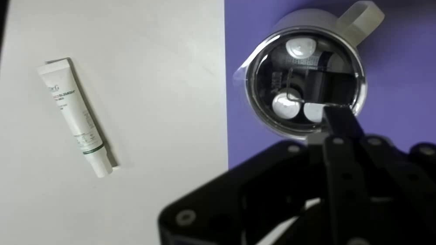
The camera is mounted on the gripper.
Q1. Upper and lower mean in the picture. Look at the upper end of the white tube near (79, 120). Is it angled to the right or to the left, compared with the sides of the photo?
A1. left

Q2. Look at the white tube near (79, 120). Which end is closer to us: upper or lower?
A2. the upper end

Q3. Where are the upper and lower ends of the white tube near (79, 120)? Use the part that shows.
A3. (50, 63) and (106, 174)

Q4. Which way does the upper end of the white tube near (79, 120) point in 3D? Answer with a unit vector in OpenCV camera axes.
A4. [-0.32, -0.89, -0.32]

